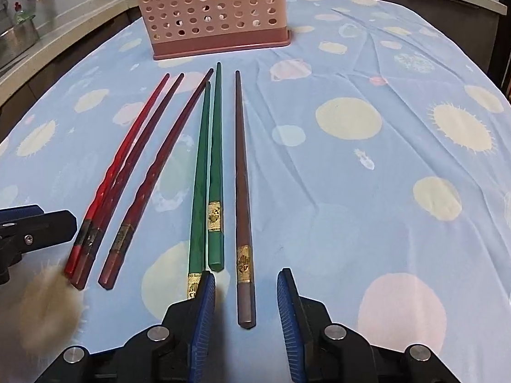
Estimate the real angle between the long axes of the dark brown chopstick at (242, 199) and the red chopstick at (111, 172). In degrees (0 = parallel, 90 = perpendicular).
7 degrees
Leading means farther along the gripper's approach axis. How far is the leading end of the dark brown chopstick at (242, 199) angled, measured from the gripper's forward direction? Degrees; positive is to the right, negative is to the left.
-3
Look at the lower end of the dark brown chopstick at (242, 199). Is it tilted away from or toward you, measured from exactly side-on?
Toward
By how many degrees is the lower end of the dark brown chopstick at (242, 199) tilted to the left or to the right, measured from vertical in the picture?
2 degrees right
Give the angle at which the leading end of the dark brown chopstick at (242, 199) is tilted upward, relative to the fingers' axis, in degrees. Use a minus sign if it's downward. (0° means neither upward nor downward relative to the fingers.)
37
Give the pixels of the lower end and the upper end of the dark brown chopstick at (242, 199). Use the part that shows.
(246, 328) and (238, 71)
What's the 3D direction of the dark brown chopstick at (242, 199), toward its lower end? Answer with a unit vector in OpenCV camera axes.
[0.06, 0.74, -0.67]
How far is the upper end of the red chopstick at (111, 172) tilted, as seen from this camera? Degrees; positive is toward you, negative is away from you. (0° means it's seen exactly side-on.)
-42
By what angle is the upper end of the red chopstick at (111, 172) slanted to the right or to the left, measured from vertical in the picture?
27 degrees right
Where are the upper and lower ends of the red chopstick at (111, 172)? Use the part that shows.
(169, 74) and (66, 276)
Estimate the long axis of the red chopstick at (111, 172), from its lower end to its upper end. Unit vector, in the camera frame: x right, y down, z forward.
[0.07, -0.76, 0.65]
